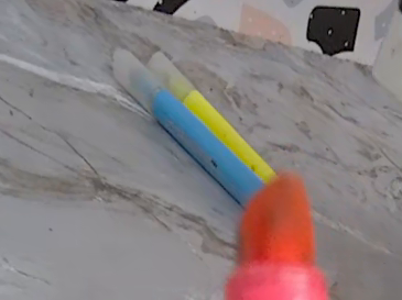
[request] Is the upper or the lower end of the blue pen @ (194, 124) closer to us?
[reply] the lower end
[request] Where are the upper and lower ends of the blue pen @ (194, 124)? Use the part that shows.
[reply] (119, 47) and (262, 194)
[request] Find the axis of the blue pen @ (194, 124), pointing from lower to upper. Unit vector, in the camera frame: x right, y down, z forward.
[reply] (-0.58, -0.47, 0.67)
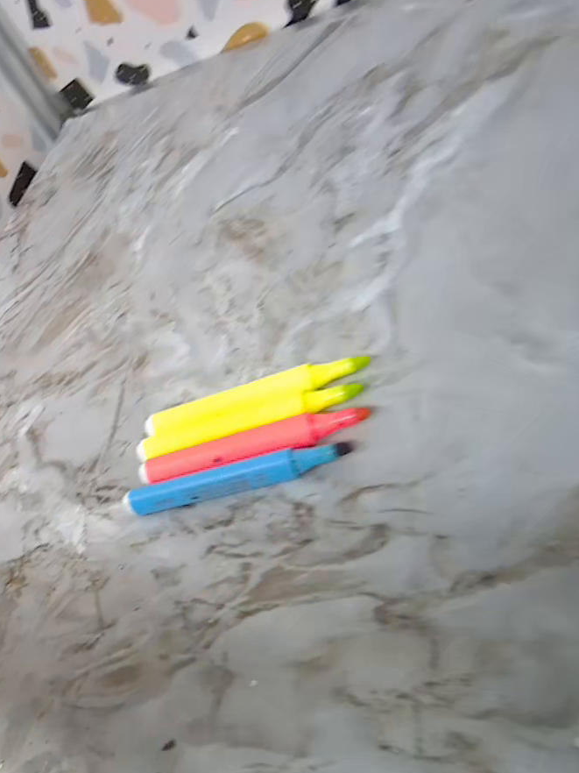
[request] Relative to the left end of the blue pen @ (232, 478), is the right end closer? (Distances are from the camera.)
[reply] yes
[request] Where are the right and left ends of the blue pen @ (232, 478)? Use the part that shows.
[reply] (350, 448) and (126, 506)
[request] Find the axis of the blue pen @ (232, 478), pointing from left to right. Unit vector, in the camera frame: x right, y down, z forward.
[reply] (0.93, -0.28, -0.24)
